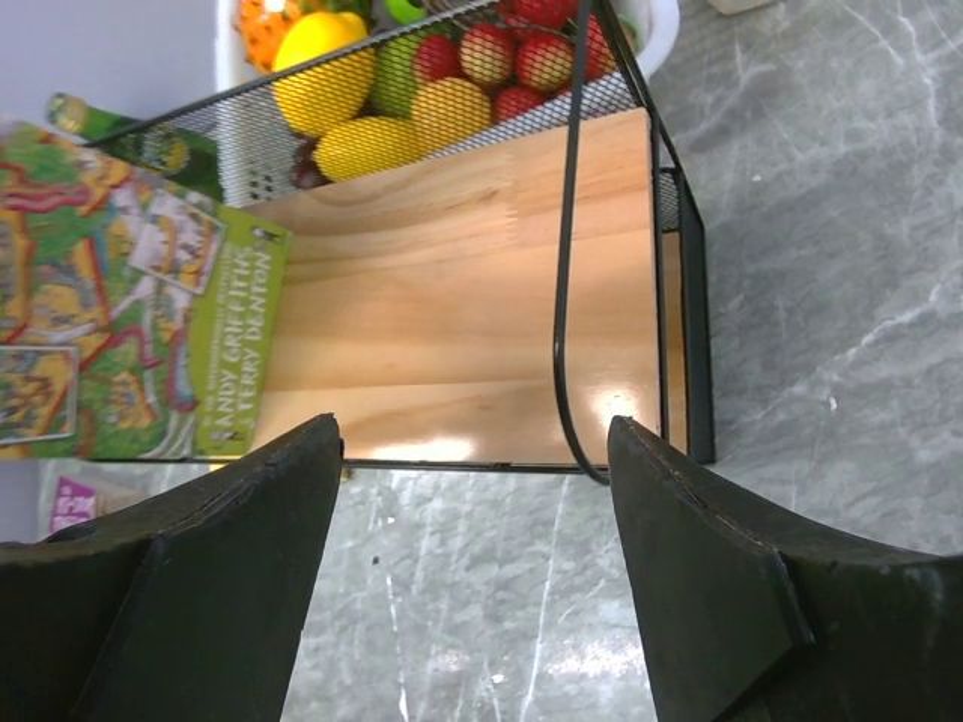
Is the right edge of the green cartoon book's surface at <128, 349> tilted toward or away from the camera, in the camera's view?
Away
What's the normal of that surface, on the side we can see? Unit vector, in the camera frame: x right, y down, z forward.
[0.86, 0.17, -0.47]
